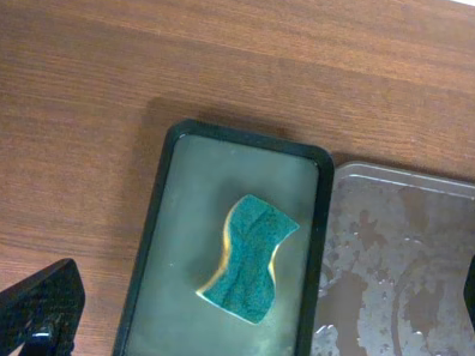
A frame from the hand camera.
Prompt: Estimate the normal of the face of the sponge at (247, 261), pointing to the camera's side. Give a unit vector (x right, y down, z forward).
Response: x=0.11, y=-0.17, z=-0.98

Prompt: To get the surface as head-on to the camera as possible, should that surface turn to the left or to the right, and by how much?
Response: Turn it 8° to the left.

